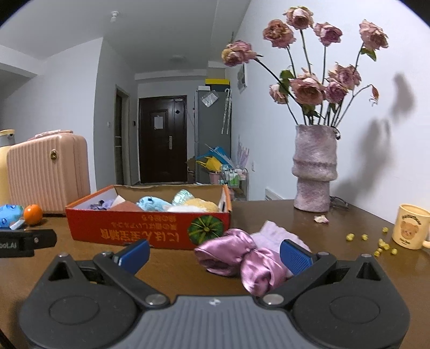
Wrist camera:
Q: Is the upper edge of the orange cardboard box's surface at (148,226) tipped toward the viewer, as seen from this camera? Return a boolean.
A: True
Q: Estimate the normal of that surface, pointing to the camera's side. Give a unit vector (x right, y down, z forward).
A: [-0.01, 0.20, -0.98]
